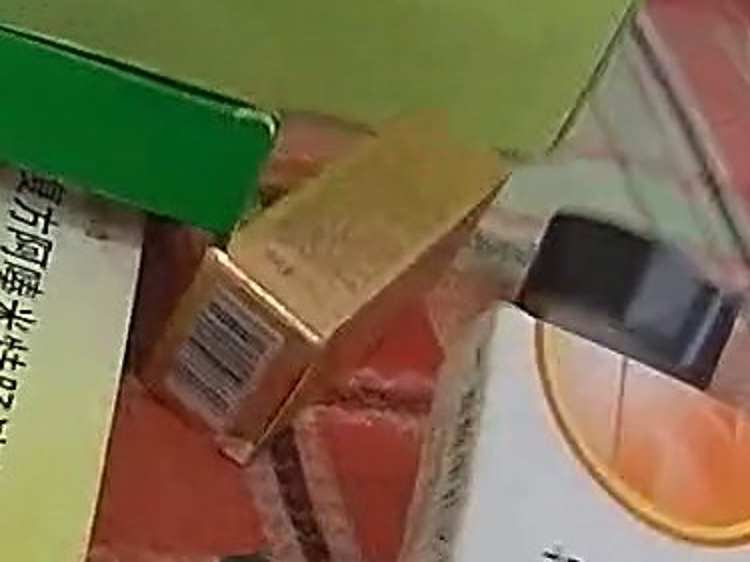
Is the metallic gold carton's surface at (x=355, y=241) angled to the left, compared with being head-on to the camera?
Nope.
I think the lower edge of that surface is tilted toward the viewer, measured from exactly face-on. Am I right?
Yep.
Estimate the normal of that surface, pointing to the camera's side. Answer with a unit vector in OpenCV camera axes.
[0.46, -0.67, -0.58]
